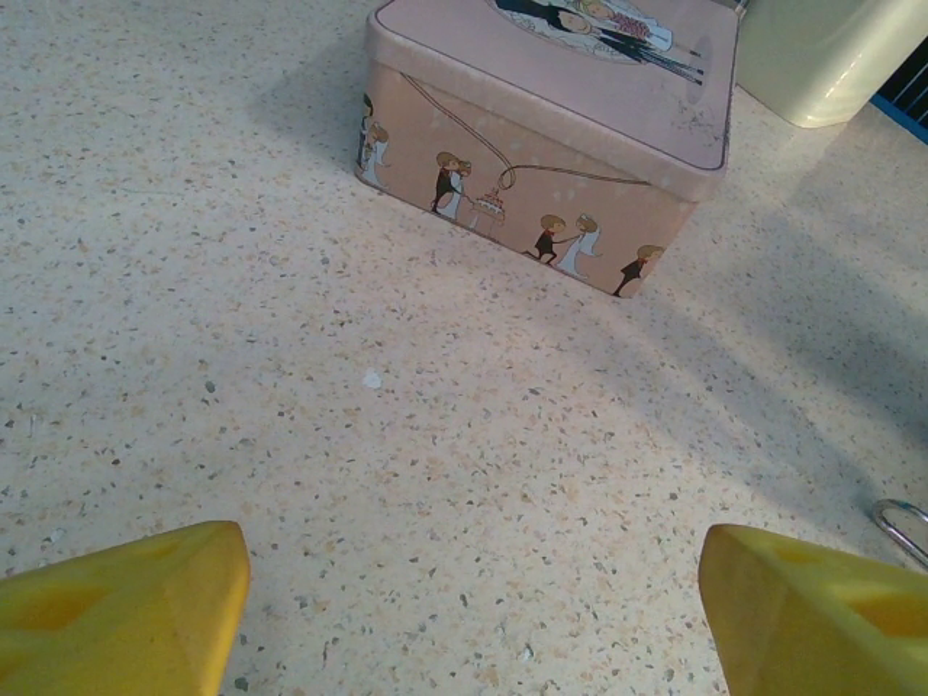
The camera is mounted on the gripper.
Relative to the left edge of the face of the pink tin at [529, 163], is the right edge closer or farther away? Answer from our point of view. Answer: Closer
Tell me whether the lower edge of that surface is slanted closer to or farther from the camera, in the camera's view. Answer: Farther
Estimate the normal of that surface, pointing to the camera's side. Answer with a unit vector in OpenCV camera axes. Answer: x=-0.35, y=0.70, z=-0.62
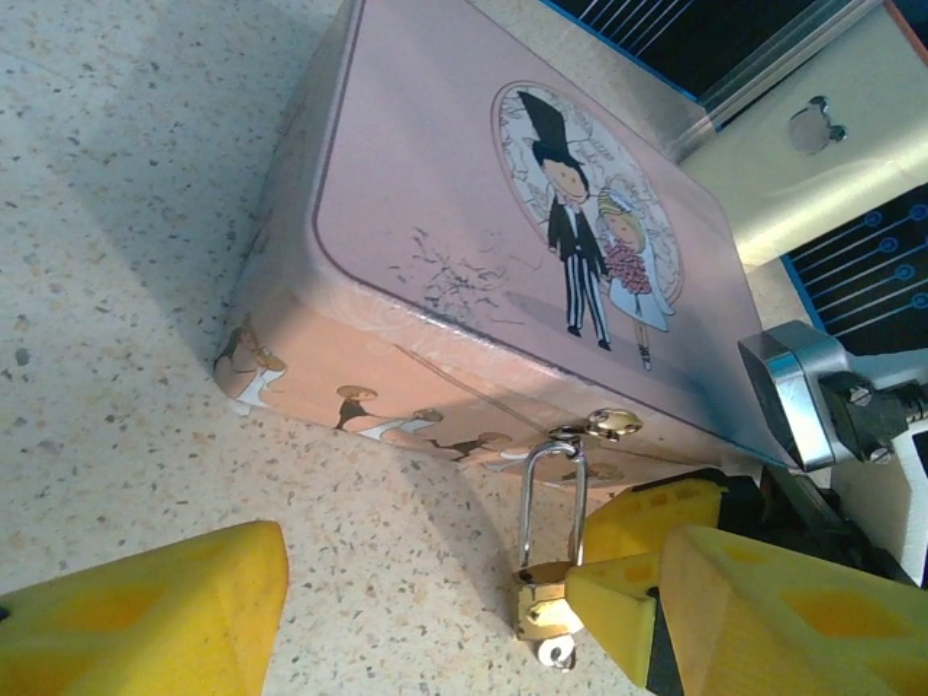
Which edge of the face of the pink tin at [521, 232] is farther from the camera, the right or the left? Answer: Right
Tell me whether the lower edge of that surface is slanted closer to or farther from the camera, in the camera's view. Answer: Closer
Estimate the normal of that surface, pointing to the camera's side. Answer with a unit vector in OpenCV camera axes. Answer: x=0.59, y=-0.42, z=-0.69
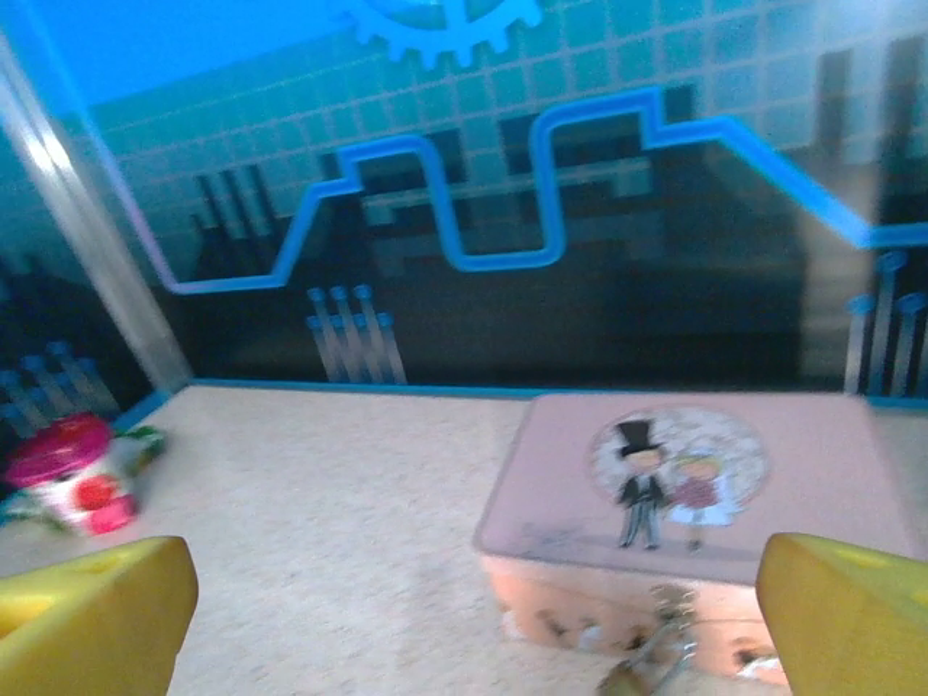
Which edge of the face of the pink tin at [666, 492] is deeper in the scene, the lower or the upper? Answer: Upper
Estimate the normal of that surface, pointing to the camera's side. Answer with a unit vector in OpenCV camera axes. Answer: x=-0.23, y=-0.86, z=-0.46
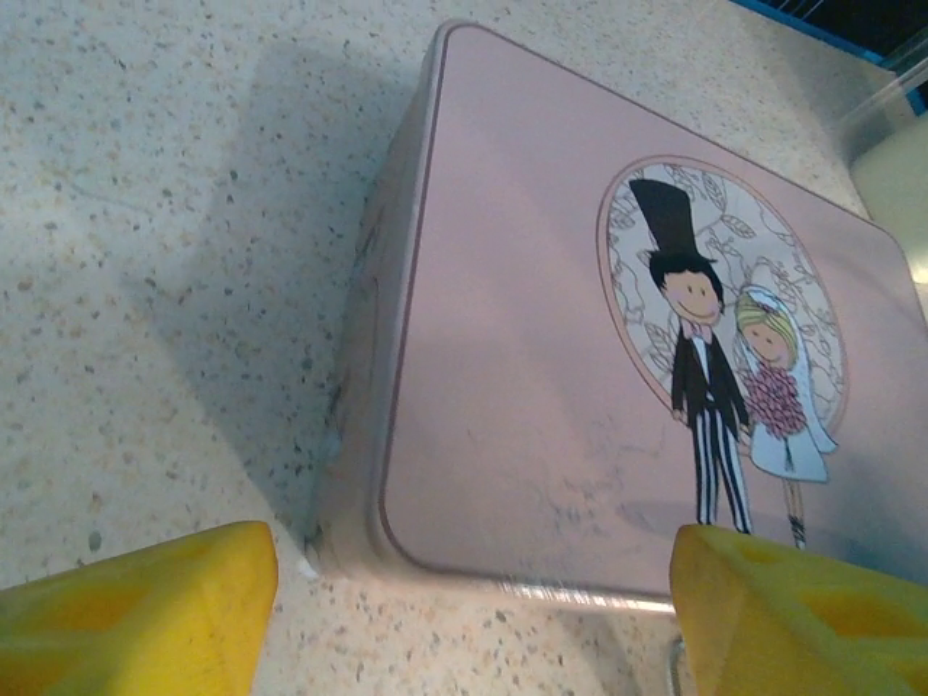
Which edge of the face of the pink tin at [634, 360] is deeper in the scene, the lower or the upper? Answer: Upper
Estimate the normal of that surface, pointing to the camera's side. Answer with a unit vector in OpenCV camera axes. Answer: x=0.42, y=-0.35, z=-0.84
